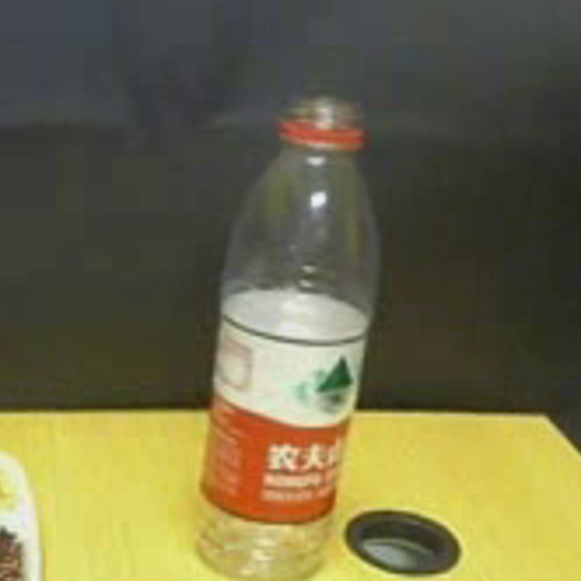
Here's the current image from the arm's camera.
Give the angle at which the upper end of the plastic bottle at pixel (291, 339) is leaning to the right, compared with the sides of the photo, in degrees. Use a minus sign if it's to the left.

9

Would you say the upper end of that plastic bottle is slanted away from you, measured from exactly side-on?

No.

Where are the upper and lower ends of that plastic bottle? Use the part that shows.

(325, 98) and (250, 579)

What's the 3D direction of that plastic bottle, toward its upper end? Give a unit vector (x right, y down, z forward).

(0.14, -0.98, -0.15)

